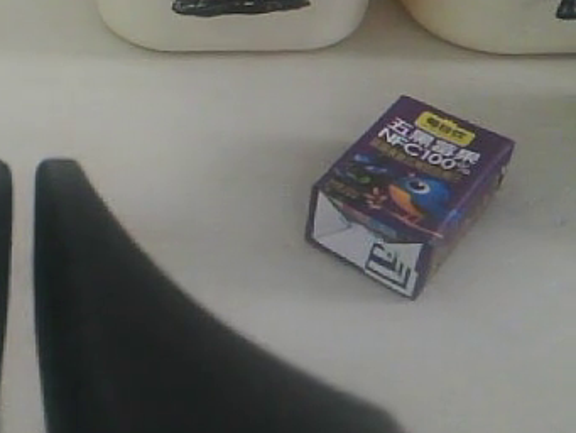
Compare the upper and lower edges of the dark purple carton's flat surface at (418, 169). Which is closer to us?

Lower.

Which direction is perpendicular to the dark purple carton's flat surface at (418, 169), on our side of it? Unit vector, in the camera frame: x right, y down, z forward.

[0.14, -0.72, -0.68]

